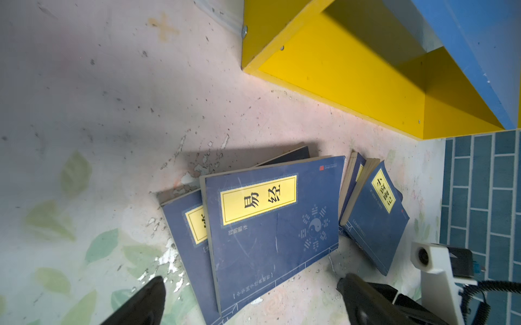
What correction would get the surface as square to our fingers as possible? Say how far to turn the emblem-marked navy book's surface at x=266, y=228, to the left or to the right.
Turn it left by 32 degrees.
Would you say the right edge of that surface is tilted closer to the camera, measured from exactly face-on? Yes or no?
No.
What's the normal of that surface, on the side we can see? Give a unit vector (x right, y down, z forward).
(0.55, 0.06, -0.83)
